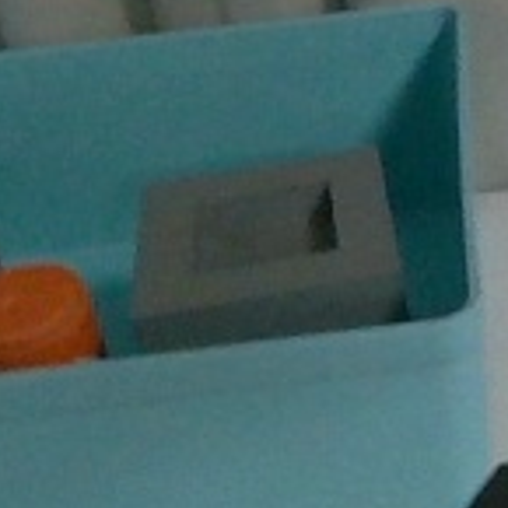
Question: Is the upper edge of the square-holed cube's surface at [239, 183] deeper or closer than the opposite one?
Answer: deeper

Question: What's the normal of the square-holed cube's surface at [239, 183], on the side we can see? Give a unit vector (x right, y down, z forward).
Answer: x=-0.18, y=-0.82, z=-0.55

